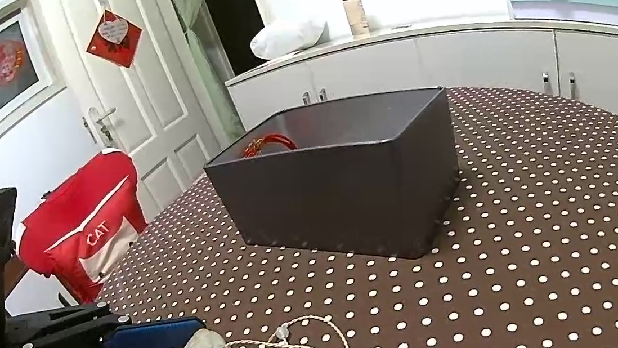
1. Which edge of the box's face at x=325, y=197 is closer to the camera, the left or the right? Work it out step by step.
Normal (right, down, forward): [-0.50, 0.51, -0.70]
Result: Right
